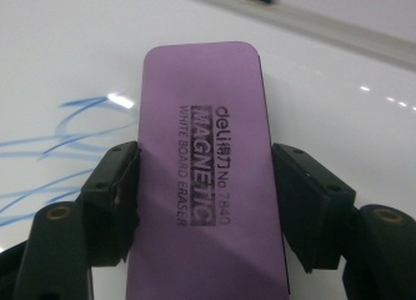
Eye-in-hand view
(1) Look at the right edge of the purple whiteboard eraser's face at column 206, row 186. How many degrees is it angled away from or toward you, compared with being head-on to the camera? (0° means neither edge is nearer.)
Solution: Away from me by 1°
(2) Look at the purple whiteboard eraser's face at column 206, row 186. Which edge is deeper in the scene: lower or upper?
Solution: The upper edge
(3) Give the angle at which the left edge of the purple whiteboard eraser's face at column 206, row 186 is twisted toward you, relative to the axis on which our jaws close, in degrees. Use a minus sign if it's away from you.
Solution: -6
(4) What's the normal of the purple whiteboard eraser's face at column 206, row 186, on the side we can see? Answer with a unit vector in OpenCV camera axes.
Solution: [0.01, -0.30, -0.96]
